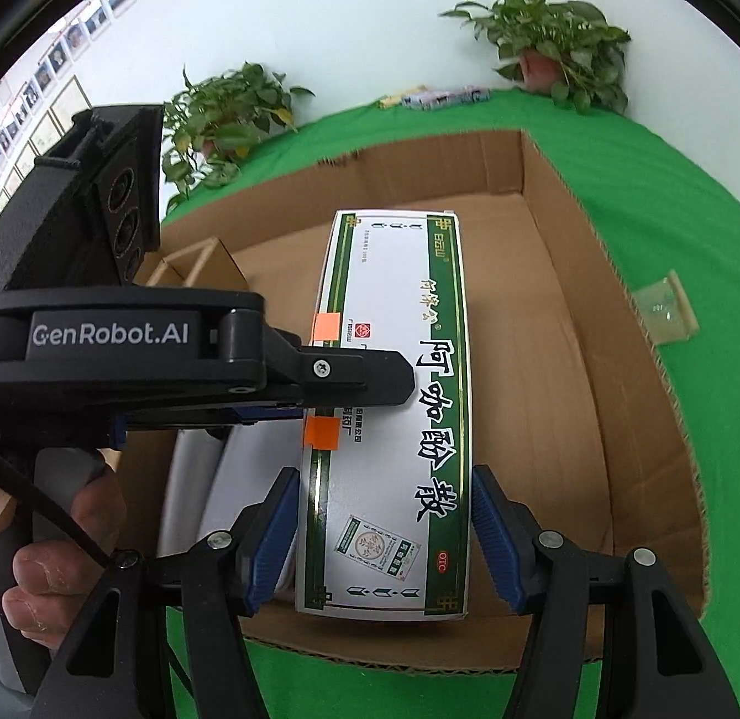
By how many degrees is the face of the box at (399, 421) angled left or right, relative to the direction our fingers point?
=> Left by 4 deg
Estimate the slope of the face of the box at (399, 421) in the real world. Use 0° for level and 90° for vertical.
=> 18 deg
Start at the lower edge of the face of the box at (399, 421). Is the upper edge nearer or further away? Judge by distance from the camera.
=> Further away
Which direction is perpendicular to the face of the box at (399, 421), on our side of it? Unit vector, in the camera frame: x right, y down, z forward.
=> (-0.09, -0.38, -0.92)
